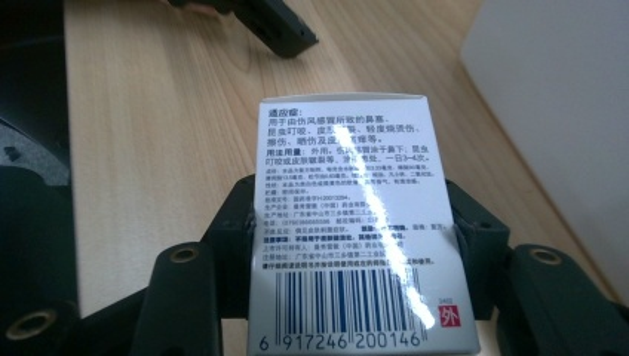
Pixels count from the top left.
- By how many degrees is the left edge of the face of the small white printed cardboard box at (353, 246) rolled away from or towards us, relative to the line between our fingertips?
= Away by 1 degree.
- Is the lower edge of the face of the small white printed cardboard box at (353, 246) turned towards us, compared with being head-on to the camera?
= Yes.
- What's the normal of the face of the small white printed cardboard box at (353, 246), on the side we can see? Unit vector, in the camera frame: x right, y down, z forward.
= [-0.01, -0.39, -0.92]
